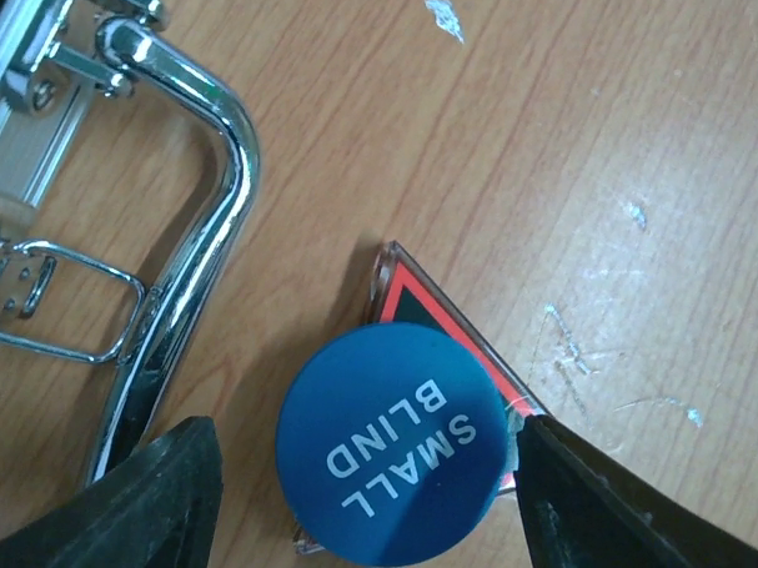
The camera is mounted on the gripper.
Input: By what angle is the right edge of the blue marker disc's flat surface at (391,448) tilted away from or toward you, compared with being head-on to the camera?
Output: 8 deg away
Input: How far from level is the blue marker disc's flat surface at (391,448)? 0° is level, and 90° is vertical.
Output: 6 deg
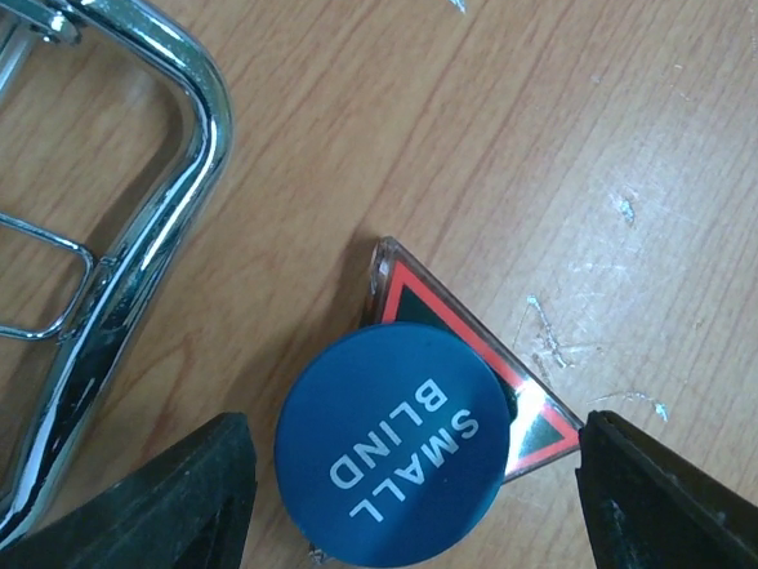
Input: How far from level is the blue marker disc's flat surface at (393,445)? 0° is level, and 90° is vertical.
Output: 2 deg
